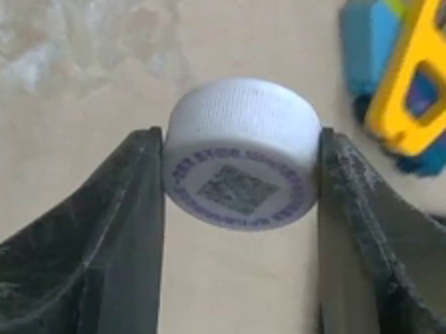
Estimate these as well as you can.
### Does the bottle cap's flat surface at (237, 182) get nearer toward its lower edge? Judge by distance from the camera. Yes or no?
No.

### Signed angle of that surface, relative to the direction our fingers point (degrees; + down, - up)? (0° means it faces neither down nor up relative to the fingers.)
-4

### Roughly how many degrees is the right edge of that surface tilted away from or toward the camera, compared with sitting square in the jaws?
Toward the camera by 2°.

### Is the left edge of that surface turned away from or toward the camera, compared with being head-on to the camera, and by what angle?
Away from the camera by 5°.

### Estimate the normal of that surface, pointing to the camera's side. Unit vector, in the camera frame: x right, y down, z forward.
x=-0.06, y=0.81, z=-0.58

